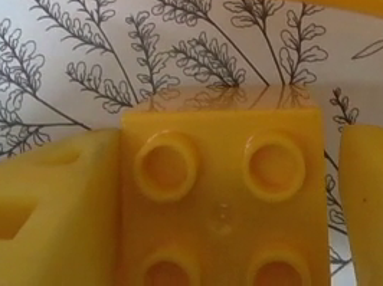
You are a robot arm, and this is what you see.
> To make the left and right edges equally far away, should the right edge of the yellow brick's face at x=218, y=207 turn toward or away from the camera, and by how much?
Turn it 4° away from the camera
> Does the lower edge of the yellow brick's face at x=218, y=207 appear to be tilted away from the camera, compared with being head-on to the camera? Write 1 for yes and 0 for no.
1
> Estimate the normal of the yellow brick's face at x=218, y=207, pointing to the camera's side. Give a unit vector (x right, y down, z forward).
x=-0.11, y=0.31, z=-0.94
